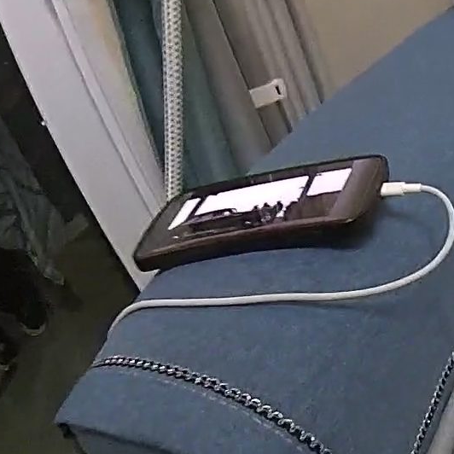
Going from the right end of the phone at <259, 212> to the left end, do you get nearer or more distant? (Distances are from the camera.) More distant.
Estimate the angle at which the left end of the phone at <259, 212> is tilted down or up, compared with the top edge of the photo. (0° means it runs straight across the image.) Down by 13°.
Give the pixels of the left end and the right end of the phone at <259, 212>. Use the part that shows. <131, 247> and <390, 186>
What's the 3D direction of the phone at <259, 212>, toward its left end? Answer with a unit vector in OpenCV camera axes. (-0.89, 0.18, 0.42)
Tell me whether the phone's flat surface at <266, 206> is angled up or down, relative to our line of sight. Up.
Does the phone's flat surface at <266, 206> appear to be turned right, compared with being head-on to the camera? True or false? False.
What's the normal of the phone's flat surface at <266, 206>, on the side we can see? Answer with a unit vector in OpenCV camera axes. (-0.38, -0.80, -0.47)
